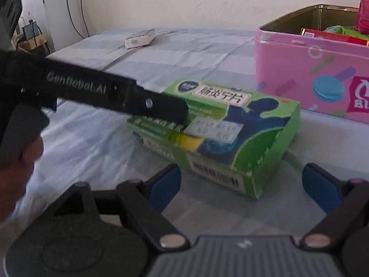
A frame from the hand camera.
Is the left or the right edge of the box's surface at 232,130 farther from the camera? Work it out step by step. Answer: Normal (right, down, forward): [-0.27, -0.69, -0.68]
Result: the left edge
